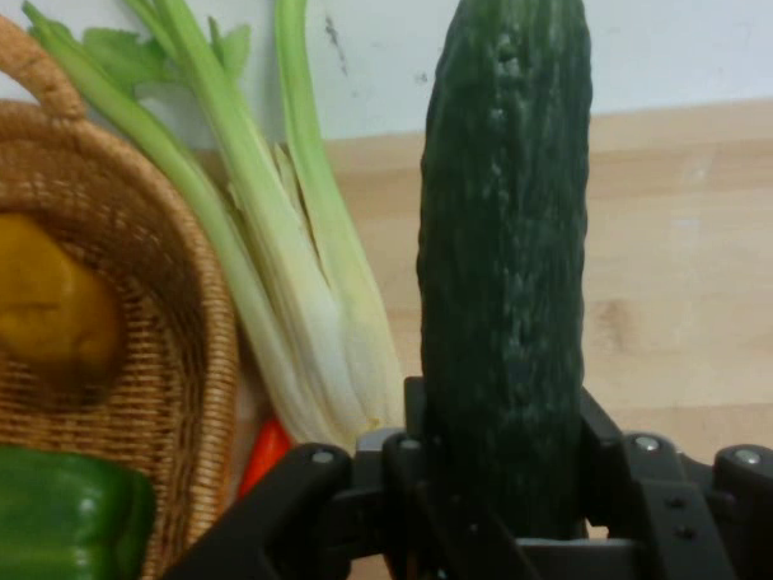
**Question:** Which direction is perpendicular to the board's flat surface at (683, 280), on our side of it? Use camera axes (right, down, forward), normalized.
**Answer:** (-0.14, -0.27, -0.95)

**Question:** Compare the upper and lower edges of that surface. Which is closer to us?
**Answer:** the lower edge

